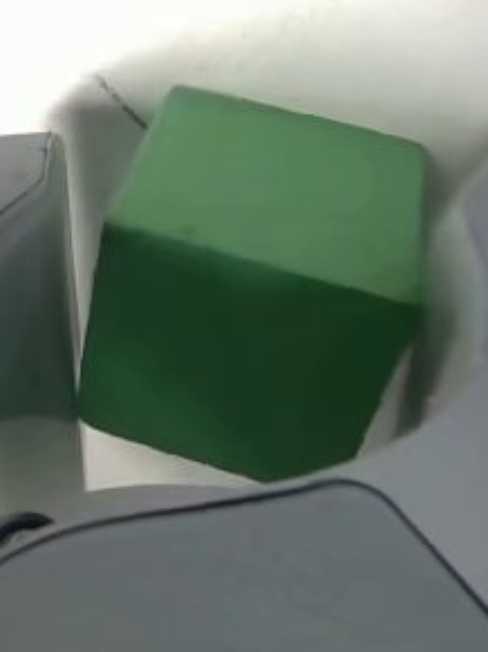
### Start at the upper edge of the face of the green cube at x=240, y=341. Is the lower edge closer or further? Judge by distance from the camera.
Further.

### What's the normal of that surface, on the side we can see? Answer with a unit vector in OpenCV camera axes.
x=-0.14, y=0.54, z=-0.83

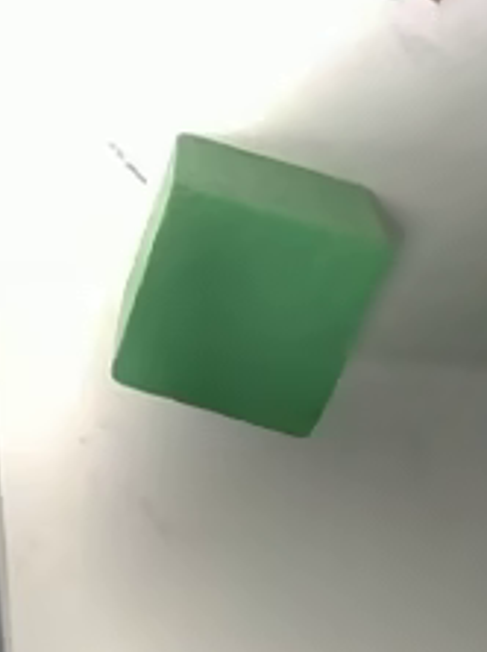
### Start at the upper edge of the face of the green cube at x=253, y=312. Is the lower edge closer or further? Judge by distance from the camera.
Further.

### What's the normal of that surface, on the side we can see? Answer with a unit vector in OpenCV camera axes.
x=0.06, y=0.40, z=-0.92

